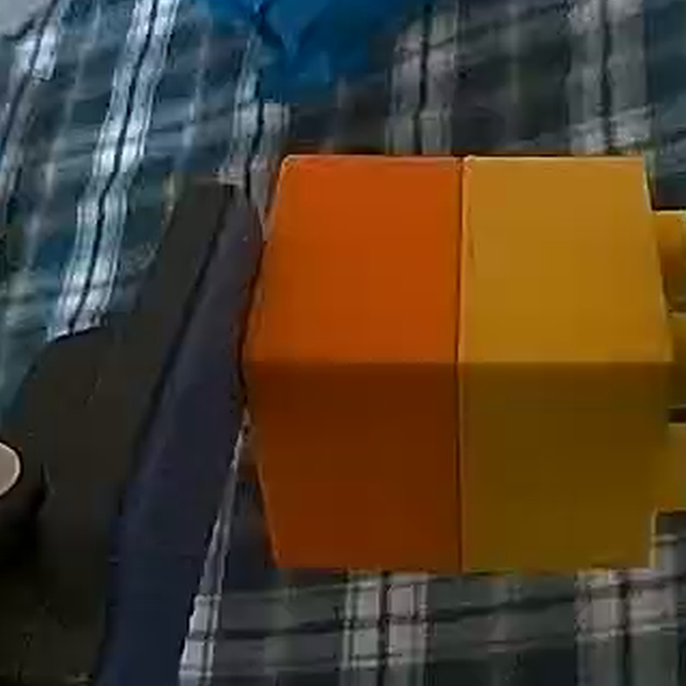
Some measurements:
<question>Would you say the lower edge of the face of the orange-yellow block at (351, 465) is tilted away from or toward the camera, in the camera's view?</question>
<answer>Away</answer>
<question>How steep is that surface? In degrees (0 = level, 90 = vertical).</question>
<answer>73°</answer>
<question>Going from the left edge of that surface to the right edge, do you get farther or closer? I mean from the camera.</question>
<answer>Closer</answer>
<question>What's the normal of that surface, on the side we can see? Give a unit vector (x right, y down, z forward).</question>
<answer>(-0.13, 0.69, -0.72)</answer>
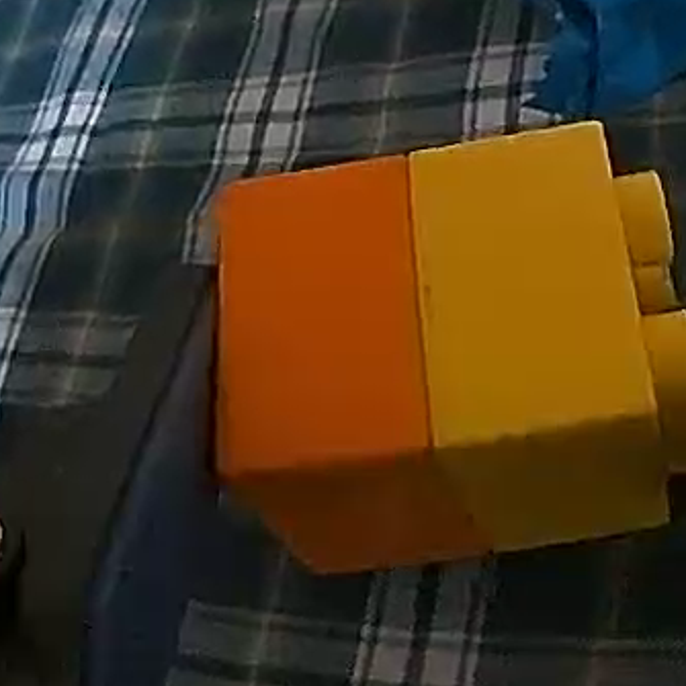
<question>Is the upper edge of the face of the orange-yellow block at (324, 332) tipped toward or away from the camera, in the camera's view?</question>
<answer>Away</answer>
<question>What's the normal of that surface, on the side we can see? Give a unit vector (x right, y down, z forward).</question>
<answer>(-0.25, -0.39, -0.89)</answer>
